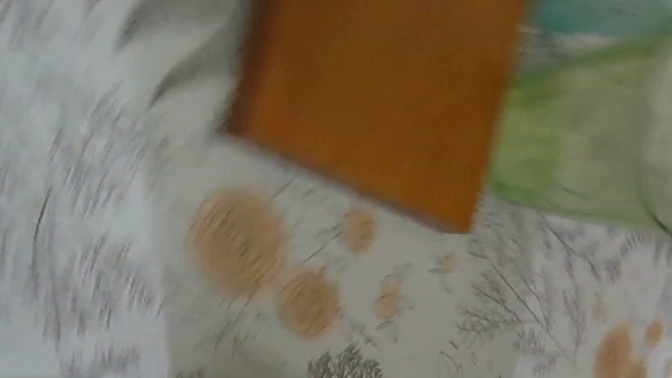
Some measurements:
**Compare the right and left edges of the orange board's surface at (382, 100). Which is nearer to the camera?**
Left

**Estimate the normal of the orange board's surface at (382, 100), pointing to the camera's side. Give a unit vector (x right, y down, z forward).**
(0.58, 0.00, -0.81)

